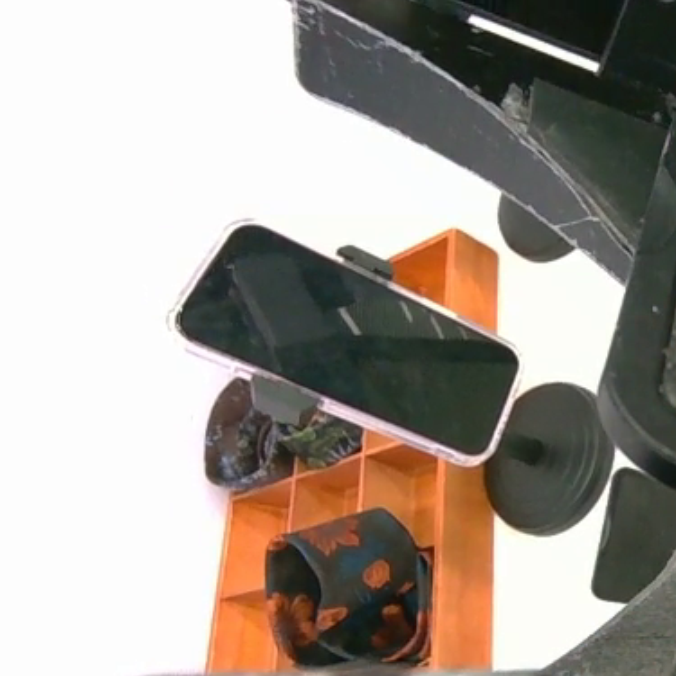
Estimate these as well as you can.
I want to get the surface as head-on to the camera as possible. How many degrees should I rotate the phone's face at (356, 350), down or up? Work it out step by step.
Normal (right, down, forward): (0.17, -0.37, -0.91)
Result: turn it down by 21°

